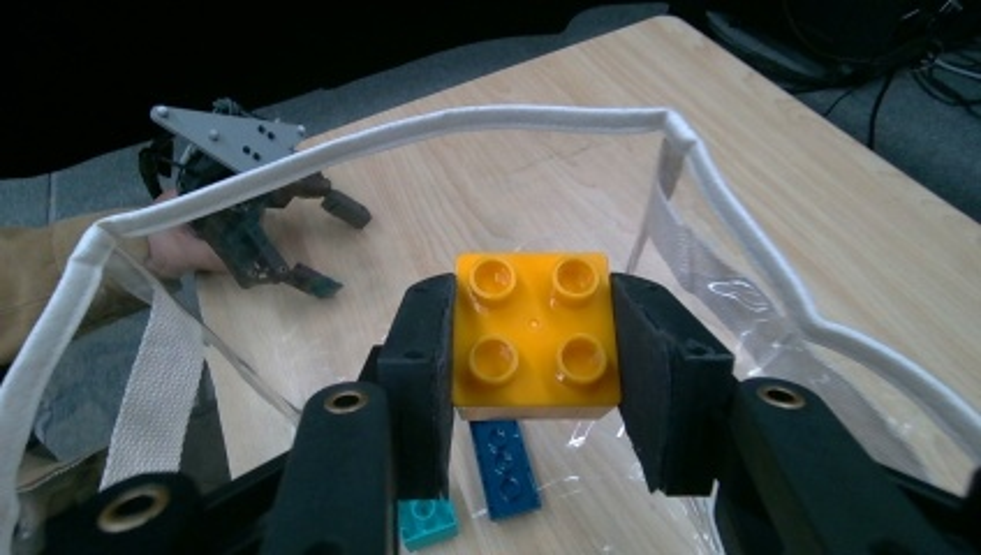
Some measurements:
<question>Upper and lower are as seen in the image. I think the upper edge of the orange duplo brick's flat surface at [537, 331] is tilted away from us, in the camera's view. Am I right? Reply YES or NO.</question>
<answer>YES</answer>
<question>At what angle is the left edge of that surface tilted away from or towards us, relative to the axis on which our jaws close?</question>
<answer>2° away from us.</answer>
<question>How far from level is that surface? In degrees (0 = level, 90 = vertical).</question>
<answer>14°.</answer>
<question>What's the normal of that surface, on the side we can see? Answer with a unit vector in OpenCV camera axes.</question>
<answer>(-0.02, -0.36, -0.93)</answer>
